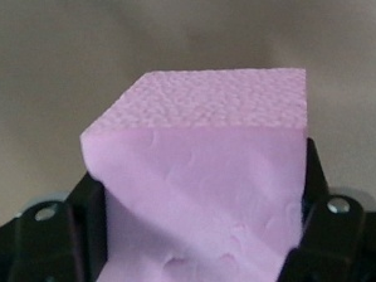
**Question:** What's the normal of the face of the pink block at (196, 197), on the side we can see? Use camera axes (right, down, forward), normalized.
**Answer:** [-0.21, 0.34, -0.92]

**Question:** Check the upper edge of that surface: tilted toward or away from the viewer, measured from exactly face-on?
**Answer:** toward the viewer

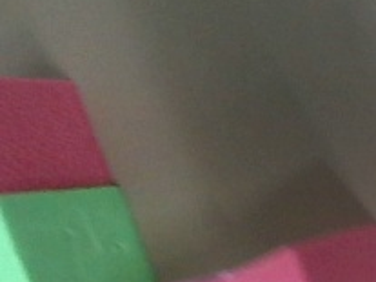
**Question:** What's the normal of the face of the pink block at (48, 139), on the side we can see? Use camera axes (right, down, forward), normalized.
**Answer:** [0.64, -0.42, -0.64]

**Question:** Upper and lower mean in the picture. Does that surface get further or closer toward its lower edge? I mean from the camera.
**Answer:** closer

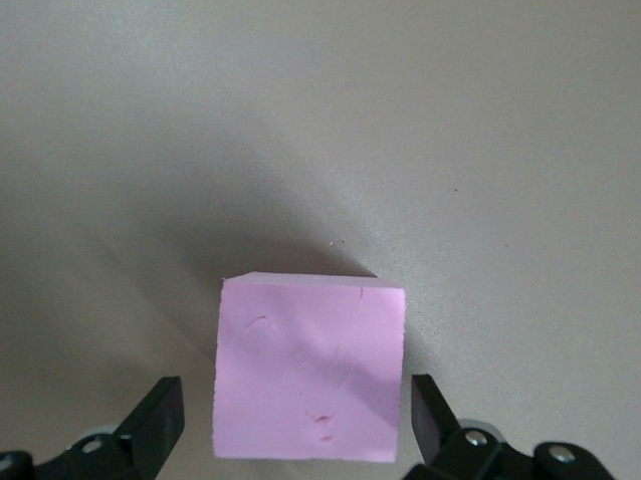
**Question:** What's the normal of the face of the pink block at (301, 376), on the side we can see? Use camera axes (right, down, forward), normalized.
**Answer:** [0.01, -0.05, -1.00]

